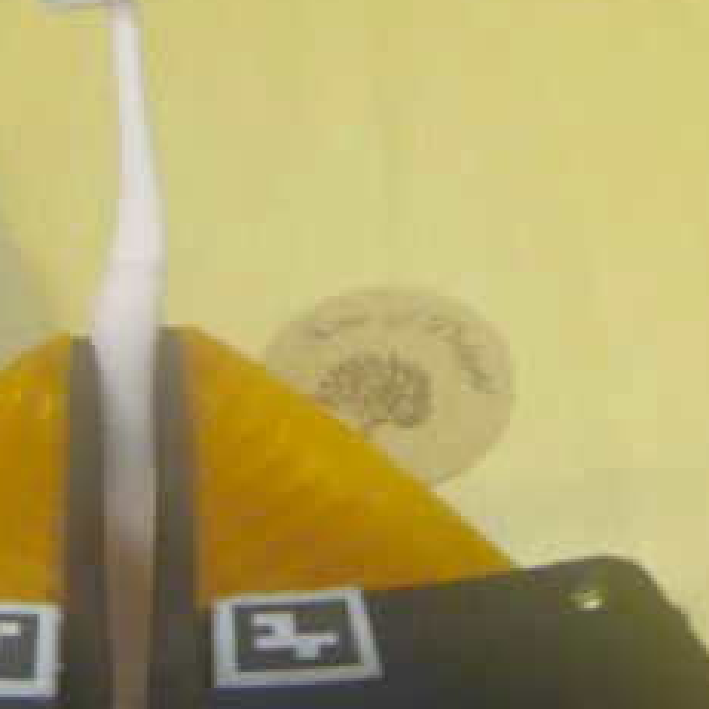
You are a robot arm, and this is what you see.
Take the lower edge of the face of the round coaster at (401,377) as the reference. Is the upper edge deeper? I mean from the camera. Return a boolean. True
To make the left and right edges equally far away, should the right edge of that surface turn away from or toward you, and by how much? Turn it toward me by 5 degrees
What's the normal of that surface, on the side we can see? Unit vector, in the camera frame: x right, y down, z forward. (0.04, -0.42, -0.91)
